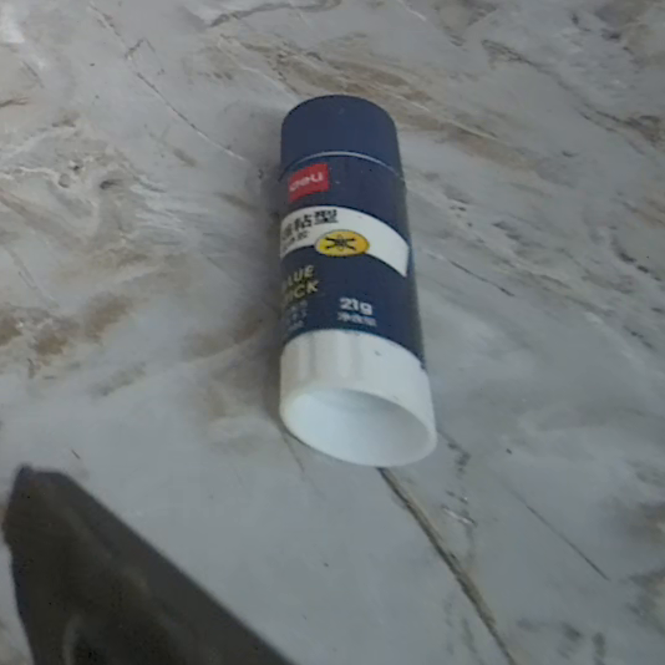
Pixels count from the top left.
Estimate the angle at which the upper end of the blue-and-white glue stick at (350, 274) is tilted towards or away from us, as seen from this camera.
43° away

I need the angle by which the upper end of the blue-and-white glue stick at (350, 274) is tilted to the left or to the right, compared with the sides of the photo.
5° left

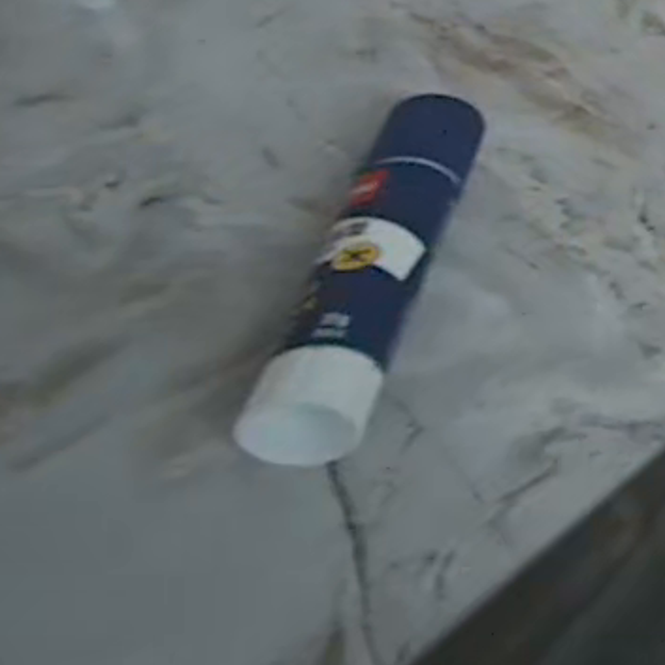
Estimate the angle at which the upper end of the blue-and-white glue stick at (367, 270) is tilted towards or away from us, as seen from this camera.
38° away

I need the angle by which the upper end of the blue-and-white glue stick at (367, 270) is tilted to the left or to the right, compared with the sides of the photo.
23° right

